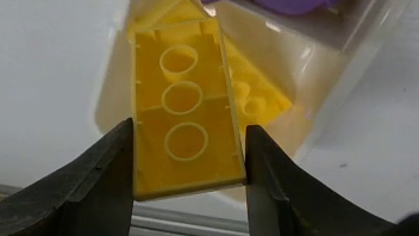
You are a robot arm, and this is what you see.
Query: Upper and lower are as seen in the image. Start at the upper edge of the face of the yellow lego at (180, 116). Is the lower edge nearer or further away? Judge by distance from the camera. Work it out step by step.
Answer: Normal (right, down, forward): (-0.15, -0.53, -0.84)
Result: Nearer
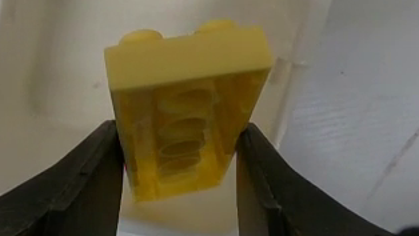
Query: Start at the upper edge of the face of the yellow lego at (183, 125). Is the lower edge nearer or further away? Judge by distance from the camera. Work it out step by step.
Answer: Normal (right, down, forward): (0.20, 0.91, -0.36)
Result: Further away
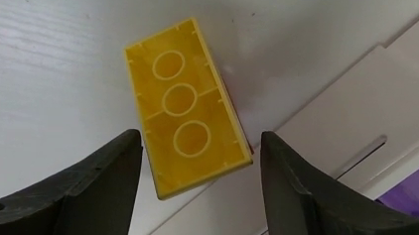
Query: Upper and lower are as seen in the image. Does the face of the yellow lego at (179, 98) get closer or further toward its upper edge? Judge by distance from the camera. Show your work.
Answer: Normal (right, down, forward): (-0.28, -0.40, -0.87)
Result: Further
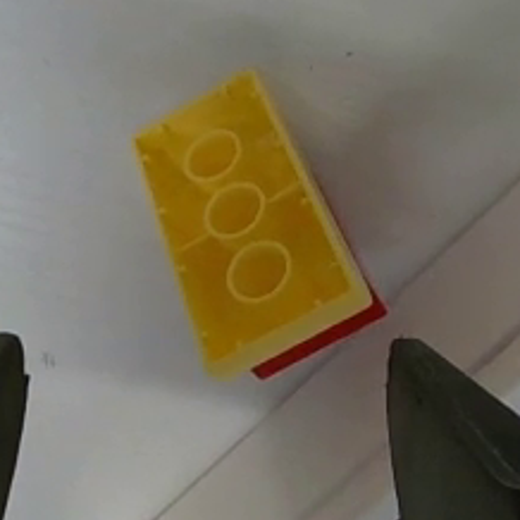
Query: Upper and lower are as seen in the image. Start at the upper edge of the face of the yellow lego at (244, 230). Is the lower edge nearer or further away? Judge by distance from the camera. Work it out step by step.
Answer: Normal (right, down, forward): (-0.36, -0.48, -0.80)
Result: Nearer
